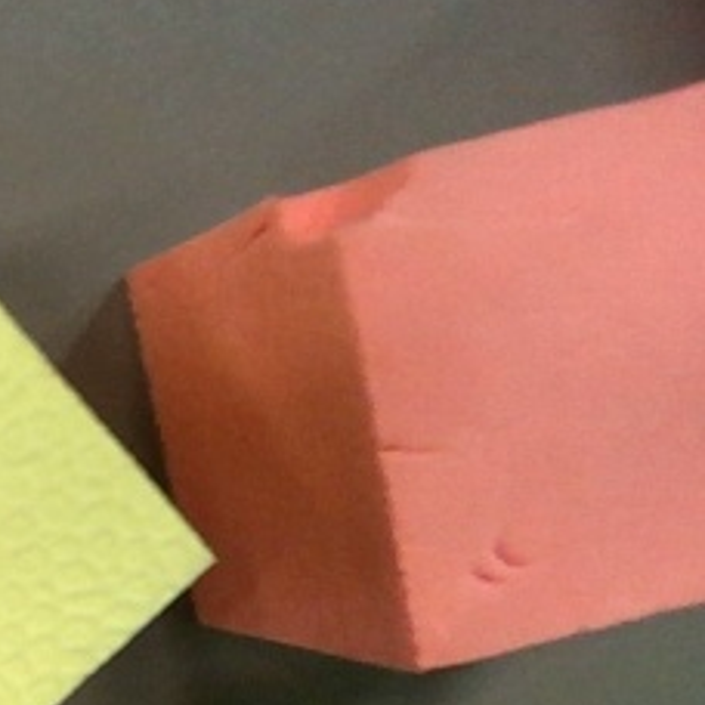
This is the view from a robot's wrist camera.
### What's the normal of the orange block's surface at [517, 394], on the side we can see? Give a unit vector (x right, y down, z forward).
[0.48, -0.09, -0.87]

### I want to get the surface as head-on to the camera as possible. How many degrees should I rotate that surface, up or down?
turn it down by 3°

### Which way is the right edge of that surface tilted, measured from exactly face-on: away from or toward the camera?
away

